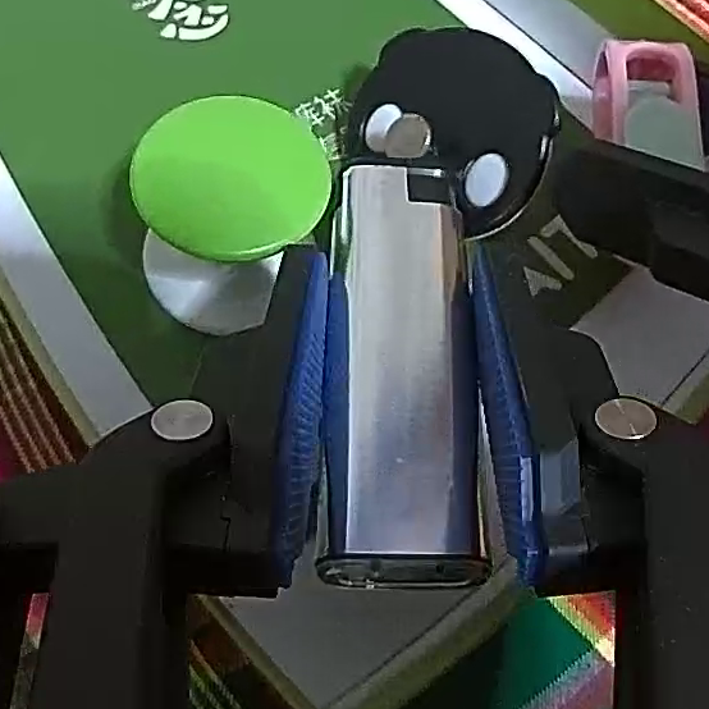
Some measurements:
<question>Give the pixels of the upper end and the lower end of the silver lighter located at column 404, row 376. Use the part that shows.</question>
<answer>column 404, row 162 and column 402, row 588</answer>
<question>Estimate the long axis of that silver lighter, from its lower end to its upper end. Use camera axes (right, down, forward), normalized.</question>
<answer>x=0.04, y=-0.89, z=0.45</answer>
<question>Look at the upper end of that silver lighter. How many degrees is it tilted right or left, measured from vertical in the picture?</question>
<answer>0 degrees</answer>
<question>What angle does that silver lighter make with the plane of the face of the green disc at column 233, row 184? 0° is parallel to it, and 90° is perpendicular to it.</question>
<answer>5 degrees</answer>
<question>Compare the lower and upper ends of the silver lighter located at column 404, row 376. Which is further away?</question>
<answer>upper</answer>
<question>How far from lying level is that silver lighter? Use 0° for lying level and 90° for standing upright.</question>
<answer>3 degrees</answer>
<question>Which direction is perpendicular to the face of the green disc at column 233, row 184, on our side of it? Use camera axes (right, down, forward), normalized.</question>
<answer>x=0.15, y=-0.36, z=-0.92</answer>
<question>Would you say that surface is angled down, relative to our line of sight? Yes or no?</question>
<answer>no</answer>
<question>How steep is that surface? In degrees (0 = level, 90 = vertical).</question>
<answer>3 degrees</answer>
